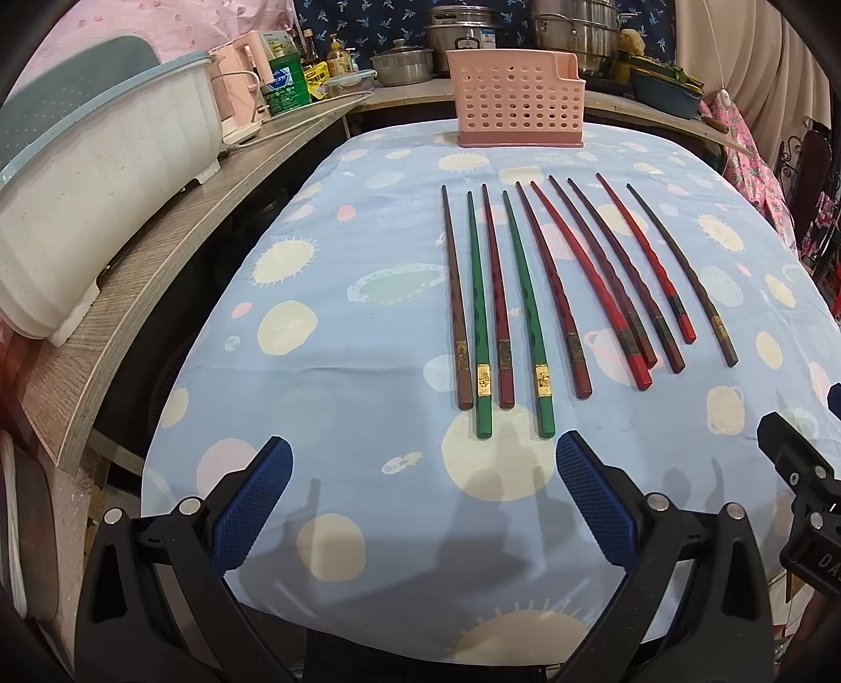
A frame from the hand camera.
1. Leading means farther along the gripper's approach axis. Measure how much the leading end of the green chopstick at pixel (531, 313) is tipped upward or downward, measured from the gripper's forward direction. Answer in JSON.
{"direction": "up", "degrees": 38}
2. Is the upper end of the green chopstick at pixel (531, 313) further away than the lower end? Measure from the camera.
Yes.
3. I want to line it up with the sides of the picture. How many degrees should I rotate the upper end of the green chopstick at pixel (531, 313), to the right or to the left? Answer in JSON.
{"turn": "right", "degrees": 10}
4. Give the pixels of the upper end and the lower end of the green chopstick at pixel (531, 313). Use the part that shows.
(504, 191) and (547, 438)
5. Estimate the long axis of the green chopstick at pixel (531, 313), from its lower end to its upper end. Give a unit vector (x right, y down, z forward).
[0.09, -0.79, 0.60]
